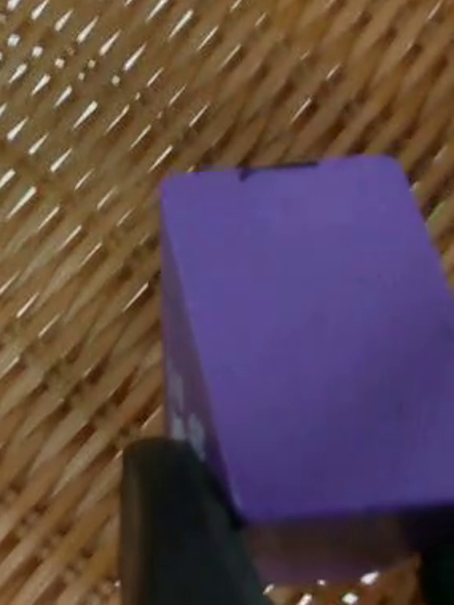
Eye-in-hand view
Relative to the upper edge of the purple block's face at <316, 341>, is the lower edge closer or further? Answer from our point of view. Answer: closer
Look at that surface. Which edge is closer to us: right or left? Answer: left
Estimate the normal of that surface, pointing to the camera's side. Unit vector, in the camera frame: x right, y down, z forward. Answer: x=0.17, y=-0.47, z=-0.87
